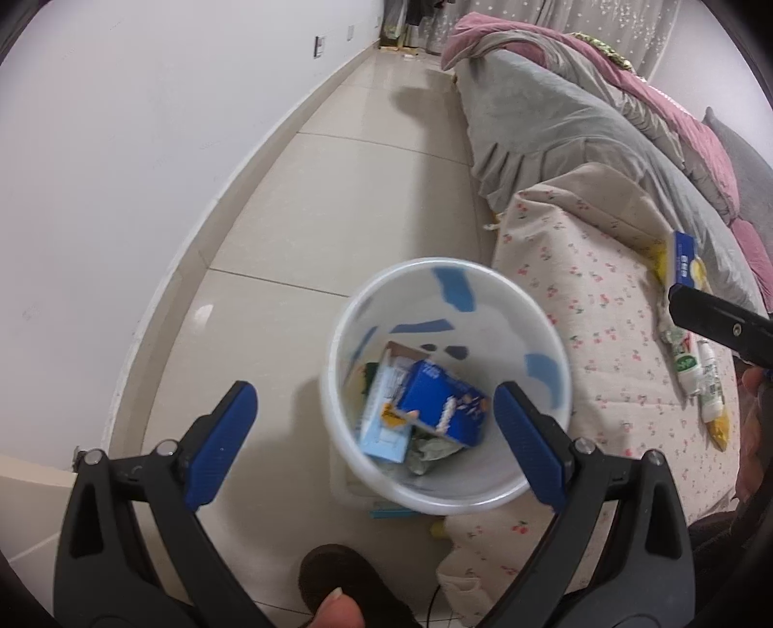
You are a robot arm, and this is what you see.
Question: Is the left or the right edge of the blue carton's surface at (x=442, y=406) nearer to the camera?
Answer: The left edge

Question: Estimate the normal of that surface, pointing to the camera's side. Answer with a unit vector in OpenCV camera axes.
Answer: x=0.35, y=-0.32, z=-0.88

